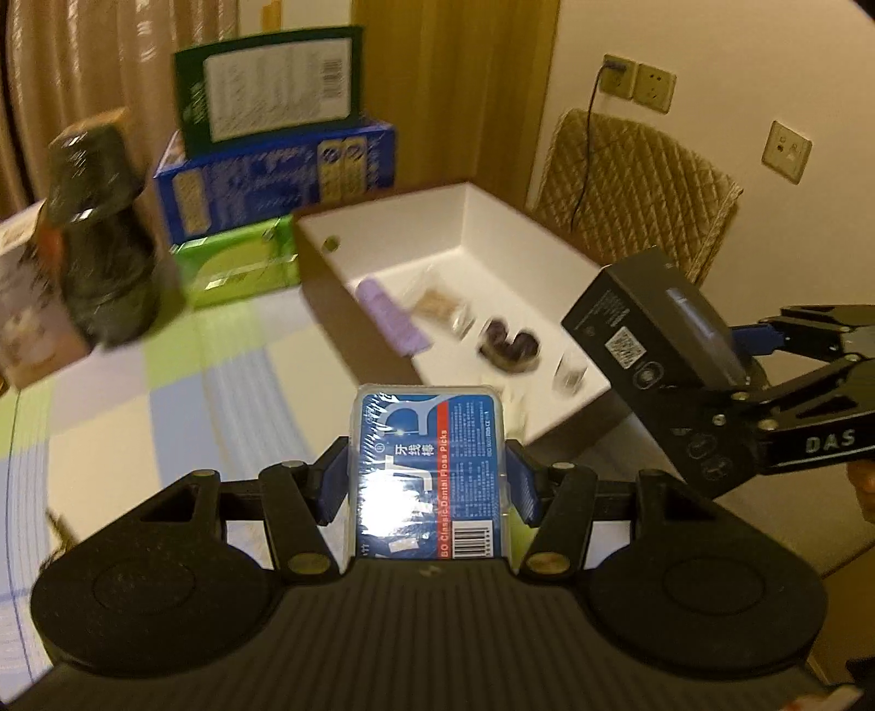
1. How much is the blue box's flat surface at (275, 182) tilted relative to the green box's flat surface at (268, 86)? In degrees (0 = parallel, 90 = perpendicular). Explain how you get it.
Normal (right, down, forward): x=0.46, y=0.66, z=-0.59
Other normal: x=0.47, y=0.66, z=-0.59
Result: 0°
